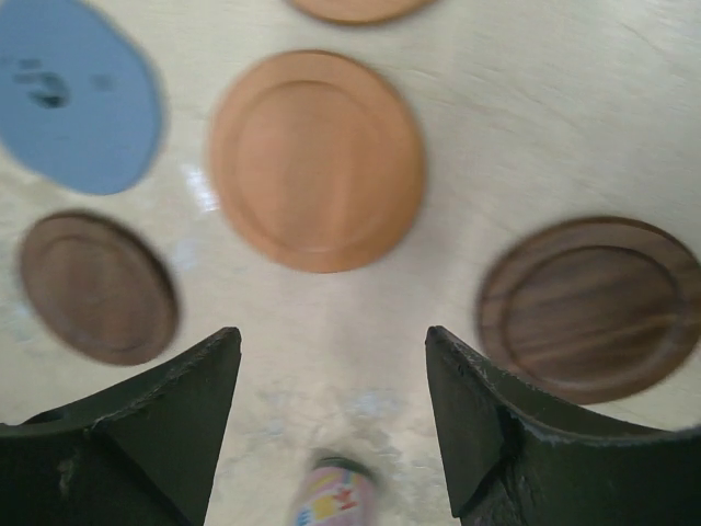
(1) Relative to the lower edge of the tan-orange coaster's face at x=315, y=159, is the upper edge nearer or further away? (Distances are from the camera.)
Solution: nearer
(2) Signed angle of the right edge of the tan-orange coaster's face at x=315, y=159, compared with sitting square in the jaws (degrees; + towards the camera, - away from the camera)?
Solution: 11
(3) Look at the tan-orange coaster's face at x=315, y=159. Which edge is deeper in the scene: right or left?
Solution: left
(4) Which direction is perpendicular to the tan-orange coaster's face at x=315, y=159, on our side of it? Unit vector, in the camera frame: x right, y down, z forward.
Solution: (-0.20, 0.40, -0.90)
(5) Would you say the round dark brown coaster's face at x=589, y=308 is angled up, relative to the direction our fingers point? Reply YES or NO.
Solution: YES
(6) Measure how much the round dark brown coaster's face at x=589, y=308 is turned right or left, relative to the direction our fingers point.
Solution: left by 12°
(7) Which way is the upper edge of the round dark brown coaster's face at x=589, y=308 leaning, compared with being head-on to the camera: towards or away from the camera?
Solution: towards
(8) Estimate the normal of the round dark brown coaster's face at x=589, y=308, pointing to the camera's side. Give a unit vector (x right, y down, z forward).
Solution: (-0.19, 0.38, -0.90)
